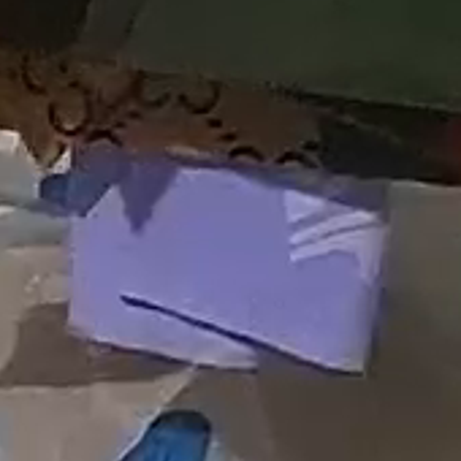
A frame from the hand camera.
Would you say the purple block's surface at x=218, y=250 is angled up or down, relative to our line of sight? Down.
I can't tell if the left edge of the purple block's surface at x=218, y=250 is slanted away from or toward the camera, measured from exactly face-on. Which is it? Away.
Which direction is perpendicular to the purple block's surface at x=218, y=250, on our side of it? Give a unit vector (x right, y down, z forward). x=-0.48, y=0.32, z=-0.82
